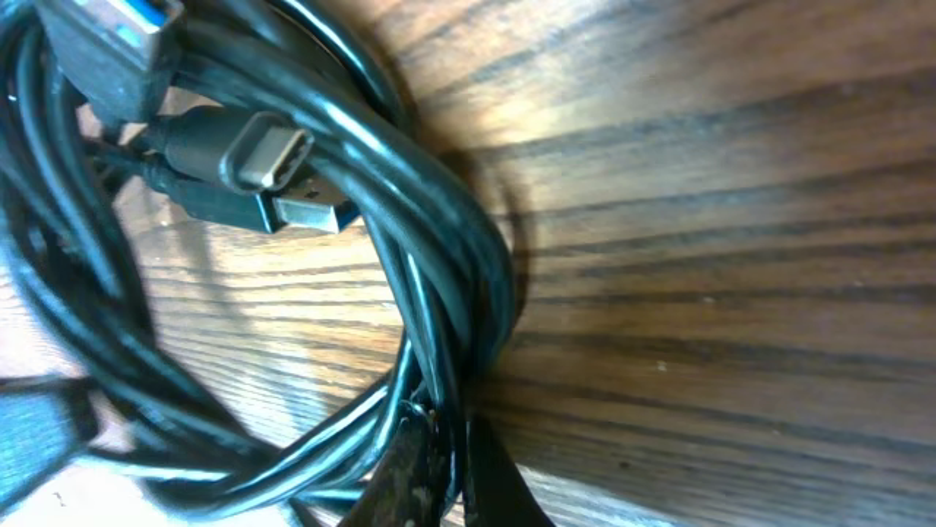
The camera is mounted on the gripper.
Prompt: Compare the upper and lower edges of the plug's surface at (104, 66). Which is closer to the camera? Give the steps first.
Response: Normal (right, down, forward): (-0.39, 0.64, -0.66)
Result: upper

